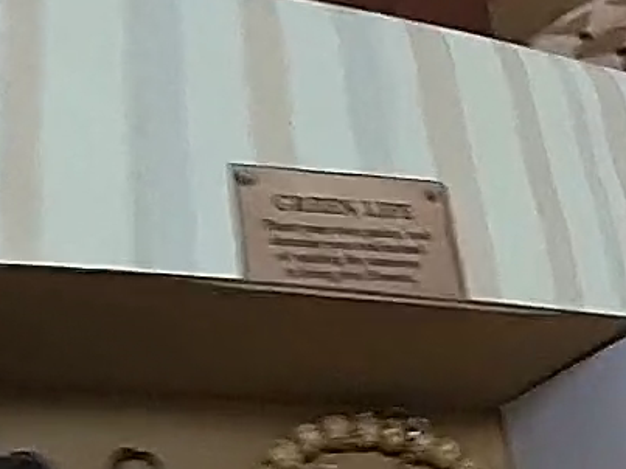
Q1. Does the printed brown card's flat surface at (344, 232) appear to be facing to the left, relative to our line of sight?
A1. nope

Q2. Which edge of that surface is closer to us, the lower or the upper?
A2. the lower edge

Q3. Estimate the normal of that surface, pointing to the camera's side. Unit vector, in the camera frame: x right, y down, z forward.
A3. [0.36, -0.43, -0.83]

